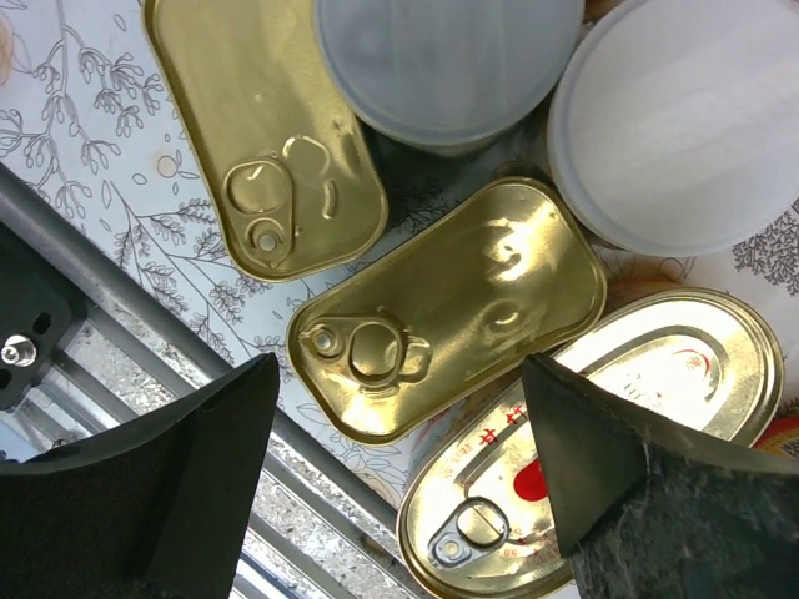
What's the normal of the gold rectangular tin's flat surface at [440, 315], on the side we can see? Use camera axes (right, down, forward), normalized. (-0.07, 0.21, -0.97)
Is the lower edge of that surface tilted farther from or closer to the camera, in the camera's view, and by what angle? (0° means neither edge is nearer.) 14 deg farther from the camera
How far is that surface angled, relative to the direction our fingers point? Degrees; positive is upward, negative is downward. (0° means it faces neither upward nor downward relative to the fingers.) 37
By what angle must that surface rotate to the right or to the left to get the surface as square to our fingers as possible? turn it 4 deg to the right
